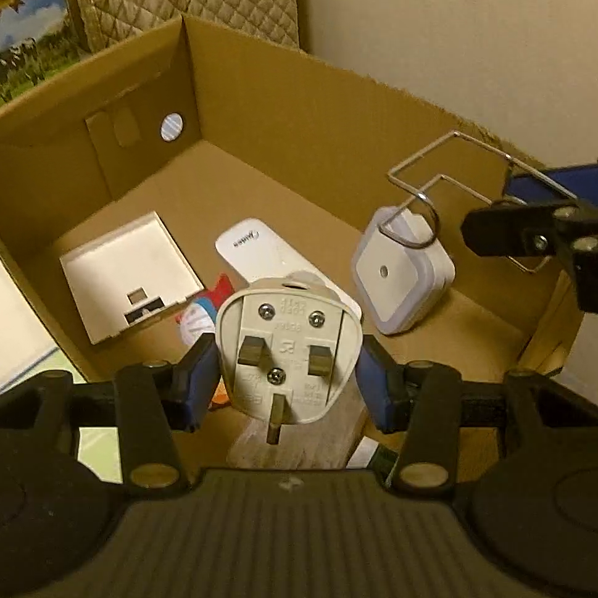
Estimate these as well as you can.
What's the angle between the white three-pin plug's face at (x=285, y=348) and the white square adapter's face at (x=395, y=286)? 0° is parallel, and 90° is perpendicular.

41 degrees

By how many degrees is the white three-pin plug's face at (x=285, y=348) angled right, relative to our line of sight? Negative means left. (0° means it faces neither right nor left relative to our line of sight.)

-4

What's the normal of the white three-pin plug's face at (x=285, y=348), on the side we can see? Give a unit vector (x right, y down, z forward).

[-0.04, 0.01, -1.00]

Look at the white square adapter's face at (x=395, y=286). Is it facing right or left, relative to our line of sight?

left

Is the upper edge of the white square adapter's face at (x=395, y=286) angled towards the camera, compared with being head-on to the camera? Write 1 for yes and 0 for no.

1

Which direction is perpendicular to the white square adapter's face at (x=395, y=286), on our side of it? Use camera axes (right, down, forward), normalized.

[-0.56, 0.40, -0.73]

